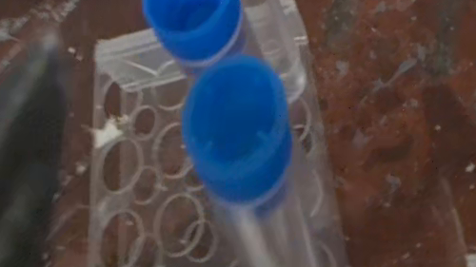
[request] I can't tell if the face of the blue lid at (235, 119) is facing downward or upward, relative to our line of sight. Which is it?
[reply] up
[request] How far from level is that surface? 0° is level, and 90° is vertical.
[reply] 5°
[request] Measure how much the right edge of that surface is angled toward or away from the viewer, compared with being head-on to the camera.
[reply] toward by 9°
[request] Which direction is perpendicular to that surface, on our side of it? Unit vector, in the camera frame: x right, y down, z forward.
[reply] x=-0.16, y=-0.18, z=-0.97
